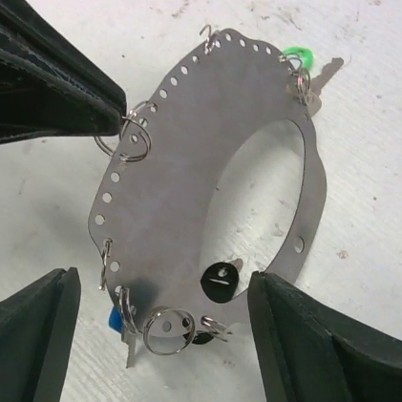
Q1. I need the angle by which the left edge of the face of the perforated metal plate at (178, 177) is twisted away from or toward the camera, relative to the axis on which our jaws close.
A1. 35 degrees toward

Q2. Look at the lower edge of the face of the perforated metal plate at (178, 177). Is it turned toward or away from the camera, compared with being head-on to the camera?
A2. toward

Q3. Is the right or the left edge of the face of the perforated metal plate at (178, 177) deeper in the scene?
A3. right

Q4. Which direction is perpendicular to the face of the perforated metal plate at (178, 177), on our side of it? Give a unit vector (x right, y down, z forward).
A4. (0.64, -0.09, -0.76)

